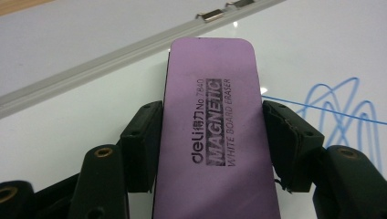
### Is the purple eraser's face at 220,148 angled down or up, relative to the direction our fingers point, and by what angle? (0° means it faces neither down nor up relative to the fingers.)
up by 43°

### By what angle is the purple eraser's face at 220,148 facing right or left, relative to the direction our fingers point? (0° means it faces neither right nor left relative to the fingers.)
right by 1°

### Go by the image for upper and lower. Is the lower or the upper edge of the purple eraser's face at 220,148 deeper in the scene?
upper

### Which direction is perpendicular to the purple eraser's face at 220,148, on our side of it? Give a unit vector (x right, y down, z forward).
(0.02, -0.42, -0.91)

